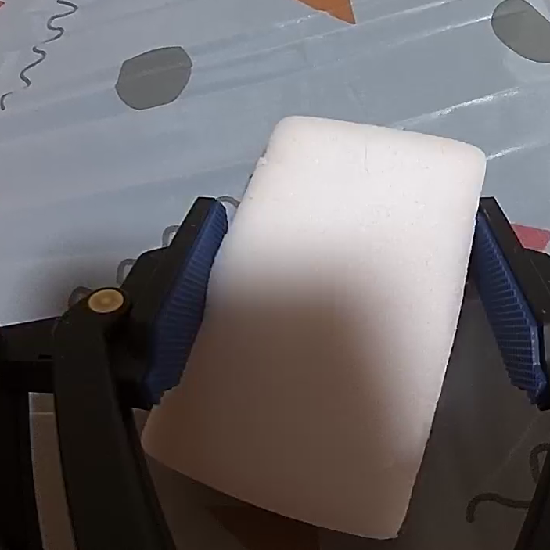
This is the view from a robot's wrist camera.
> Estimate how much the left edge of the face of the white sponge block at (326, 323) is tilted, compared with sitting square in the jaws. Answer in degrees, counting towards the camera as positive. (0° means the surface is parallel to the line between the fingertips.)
-4
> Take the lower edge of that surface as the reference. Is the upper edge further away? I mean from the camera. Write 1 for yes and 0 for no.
1
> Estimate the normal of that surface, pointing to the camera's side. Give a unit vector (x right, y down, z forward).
(-0.19, -0.30, -0.93)
